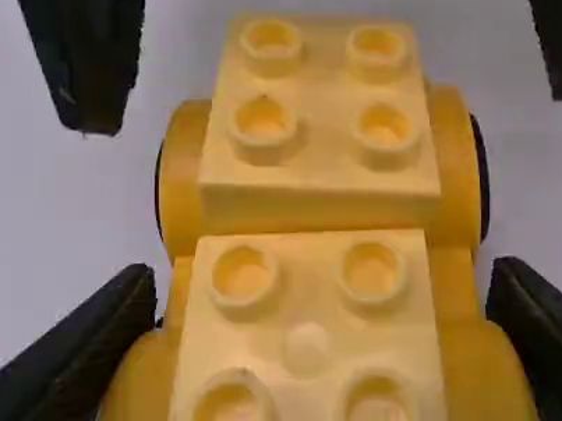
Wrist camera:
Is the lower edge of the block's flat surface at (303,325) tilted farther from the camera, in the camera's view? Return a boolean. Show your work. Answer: Normal (right, down, forward): x=-0.10, y=-0.49, z=-0.87
Result: False
